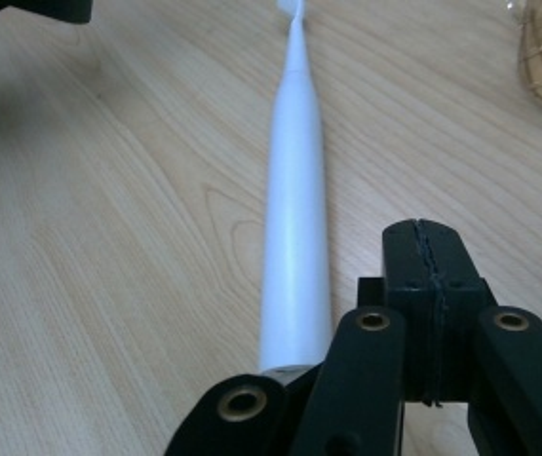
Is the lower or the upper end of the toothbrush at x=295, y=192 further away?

upper

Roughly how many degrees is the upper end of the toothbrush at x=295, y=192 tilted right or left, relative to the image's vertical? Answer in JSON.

{"direction": "right", "degrees": 1}

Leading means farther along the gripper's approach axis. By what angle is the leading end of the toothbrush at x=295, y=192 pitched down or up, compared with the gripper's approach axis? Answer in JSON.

{"direction": "up", "degrees": 42}

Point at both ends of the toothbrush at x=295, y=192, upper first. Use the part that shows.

x=298, y=0 and x=293, y=372

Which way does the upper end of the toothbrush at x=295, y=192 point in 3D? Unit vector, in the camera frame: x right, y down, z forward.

[0.04, -0.86, 0.51]

